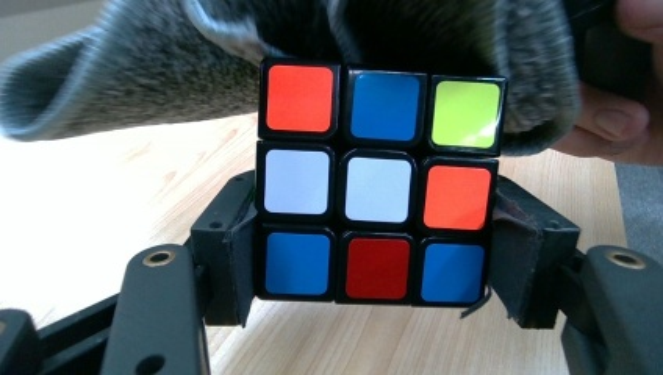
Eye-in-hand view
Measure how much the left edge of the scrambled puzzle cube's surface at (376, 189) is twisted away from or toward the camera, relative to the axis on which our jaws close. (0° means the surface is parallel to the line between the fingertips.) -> 0 degrees
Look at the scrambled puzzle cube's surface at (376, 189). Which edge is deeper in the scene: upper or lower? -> The lower edge
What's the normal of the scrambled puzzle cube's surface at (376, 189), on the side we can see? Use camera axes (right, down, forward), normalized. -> [0.00, 0.13, -0.99]
